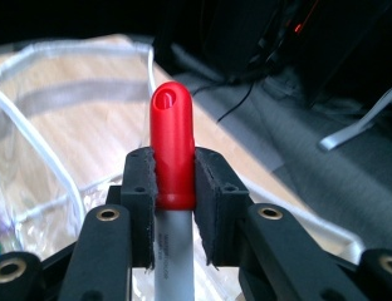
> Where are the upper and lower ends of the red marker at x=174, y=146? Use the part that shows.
x=169, y=82 and x=179, y=210
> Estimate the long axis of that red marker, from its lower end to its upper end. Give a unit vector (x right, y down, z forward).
x=-0.10, y=-0.96, z=0.26
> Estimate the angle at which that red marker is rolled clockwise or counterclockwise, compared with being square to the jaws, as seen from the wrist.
4° counterclockwise.
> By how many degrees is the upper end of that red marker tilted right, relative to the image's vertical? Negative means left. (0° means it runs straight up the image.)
-5
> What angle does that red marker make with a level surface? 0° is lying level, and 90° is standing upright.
24°.
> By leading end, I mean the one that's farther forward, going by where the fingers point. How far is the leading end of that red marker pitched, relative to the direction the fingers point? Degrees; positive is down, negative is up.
-56
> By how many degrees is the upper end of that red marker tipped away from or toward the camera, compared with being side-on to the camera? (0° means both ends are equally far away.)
17° away.
